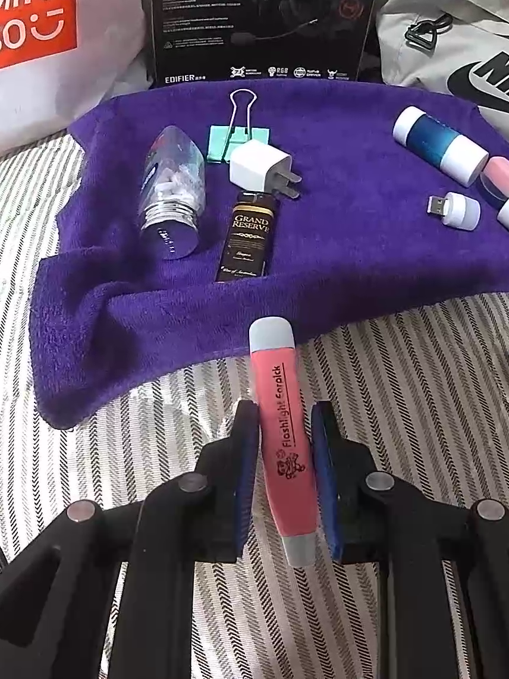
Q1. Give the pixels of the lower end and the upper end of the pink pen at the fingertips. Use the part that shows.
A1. (305, 566) and (265, 317)

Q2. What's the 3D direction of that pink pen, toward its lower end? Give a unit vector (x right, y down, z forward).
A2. x=0.12, y=0.93, z=-0.35

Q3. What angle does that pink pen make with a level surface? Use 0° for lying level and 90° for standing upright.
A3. 7 deg

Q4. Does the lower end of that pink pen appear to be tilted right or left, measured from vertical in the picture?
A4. Right

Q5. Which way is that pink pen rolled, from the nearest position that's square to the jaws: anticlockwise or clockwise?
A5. Anticlockwise

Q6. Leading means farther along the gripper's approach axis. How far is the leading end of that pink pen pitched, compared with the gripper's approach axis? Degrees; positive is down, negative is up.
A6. -51

